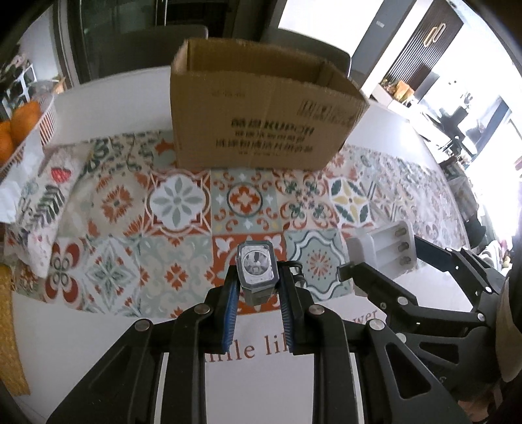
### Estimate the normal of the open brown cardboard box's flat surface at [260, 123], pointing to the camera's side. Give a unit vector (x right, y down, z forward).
x=0.14, y=0.90, z=-0.40

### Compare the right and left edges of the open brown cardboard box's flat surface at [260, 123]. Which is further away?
The right edge.

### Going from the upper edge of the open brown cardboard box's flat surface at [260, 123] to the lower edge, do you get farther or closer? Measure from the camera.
Farther.

